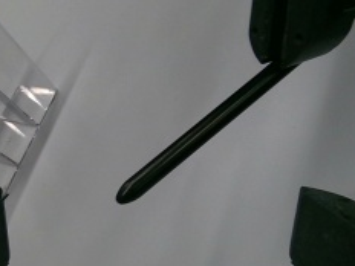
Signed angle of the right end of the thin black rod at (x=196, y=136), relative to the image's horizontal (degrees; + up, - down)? 40
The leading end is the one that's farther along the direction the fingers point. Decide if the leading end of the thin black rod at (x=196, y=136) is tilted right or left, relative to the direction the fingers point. right
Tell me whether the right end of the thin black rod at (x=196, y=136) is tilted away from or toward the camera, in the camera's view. away from the camera
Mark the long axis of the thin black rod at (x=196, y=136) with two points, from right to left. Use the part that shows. (x=289, y=59) and (x=118, y=202)
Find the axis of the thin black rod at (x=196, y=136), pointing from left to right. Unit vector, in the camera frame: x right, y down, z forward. x=0.73, y=-0.60, z=0.32
